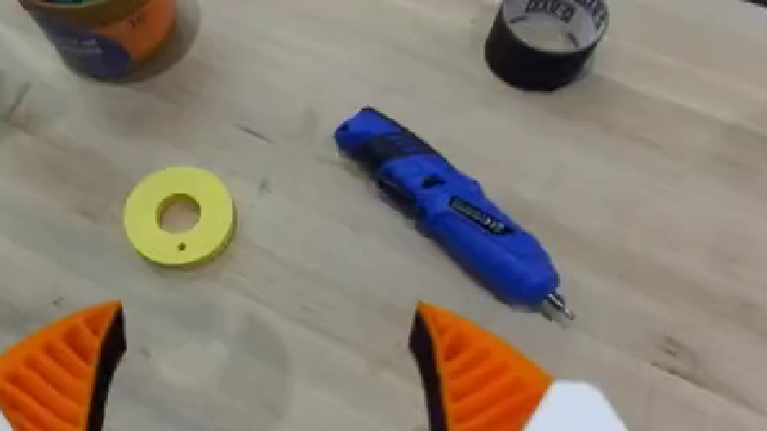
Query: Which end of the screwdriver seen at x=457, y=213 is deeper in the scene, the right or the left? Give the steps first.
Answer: Ends: left x=350, y=113; right x=572, y=320
Axis, right to left (right, down, forward): (-0.67, -0.68, 0.29)
Result: left
